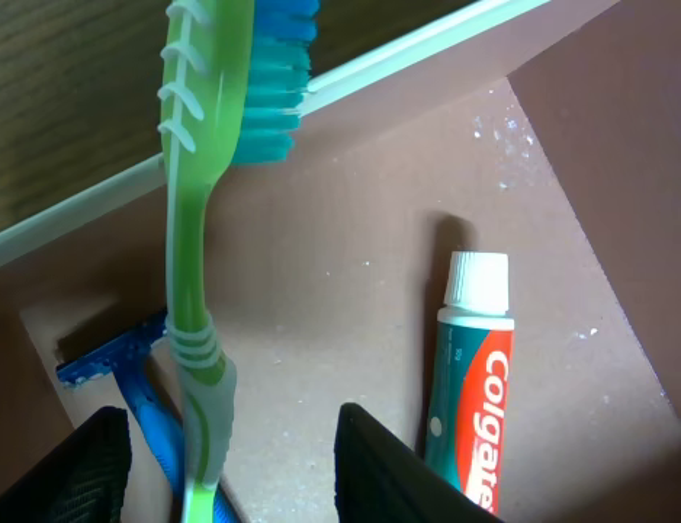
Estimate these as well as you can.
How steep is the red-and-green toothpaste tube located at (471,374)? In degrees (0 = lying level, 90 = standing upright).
1 degree

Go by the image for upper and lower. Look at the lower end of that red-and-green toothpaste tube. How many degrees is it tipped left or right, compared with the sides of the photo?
Left by 5 degrees

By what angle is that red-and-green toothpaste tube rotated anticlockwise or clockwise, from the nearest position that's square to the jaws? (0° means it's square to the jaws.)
Clockwise by 6 degrees

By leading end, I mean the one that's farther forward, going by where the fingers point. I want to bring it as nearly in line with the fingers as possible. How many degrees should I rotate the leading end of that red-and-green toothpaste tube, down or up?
Turn it down by 61 degrees

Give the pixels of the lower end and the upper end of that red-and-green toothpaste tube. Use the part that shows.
(460,504) and (480,252)

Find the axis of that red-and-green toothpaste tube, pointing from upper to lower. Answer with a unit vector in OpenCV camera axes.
x=-0.09, y=0.99, z=-0.07

